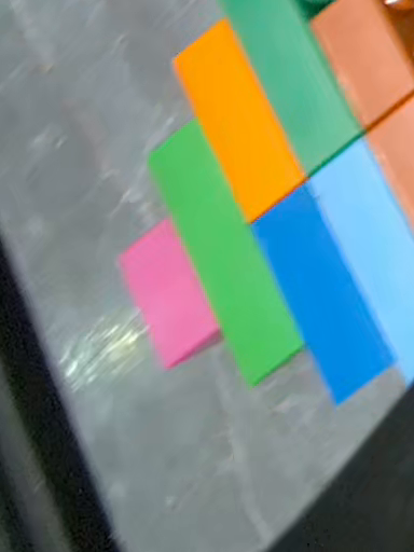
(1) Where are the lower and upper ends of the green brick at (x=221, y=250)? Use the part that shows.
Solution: (x=275, y=369) and (x=168, y=132)
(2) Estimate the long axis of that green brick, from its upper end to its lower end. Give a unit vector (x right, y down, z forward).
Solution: x=0.45, y=0.87, z=-0.19
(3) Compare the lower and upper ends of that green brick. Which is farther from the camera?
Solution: Upper
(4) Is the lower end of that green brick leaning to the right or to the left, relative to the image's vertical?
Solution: Right
